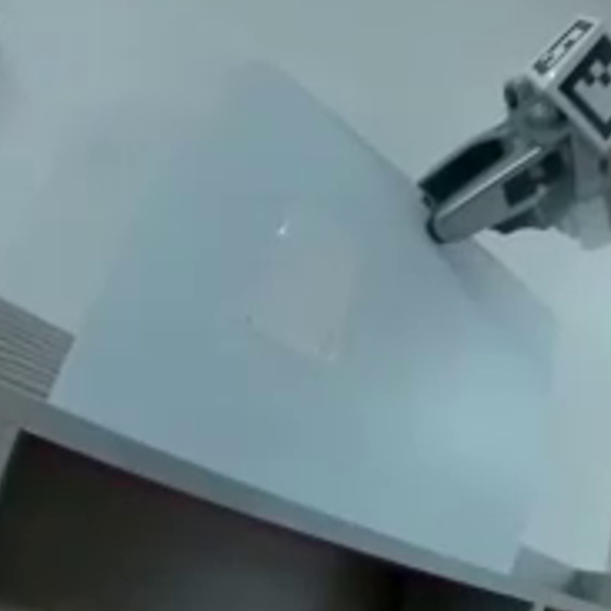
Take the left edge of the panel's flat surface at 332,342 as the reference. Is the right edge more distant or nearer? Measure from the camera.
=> More distant
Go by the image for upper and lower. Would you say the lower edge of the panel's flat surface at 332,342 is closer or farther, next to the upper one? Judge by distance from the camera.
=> Closer
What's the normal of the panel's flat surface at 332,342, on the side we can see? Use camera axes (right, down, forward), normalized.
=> x=0.45, y=-0.27, z=-0.85
